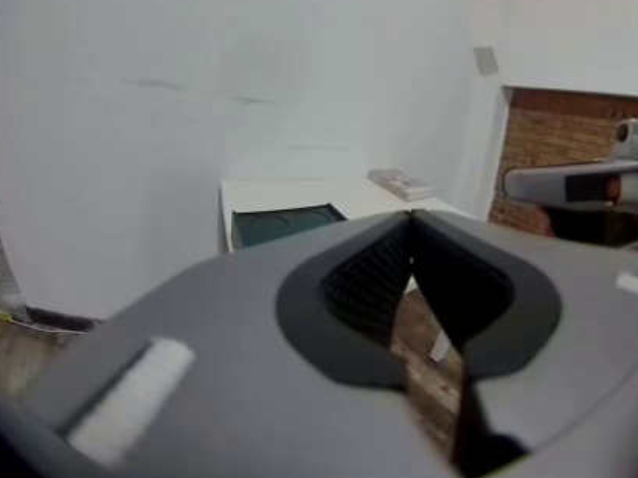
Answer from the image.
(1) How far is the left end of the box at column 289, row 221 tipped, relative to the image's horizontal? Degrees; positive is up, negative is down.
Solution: -11
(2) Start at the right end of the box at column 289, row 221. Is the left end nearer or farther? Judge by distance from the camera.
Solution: nearer
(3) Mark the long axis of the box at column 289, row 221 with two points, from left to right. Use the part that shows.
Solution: column 232, row 231 and column 343, row 209
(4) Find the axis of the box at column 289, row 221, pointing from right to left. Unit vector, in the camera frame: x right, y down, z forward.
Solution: x=-0.82, y=0.24, z=-0.52
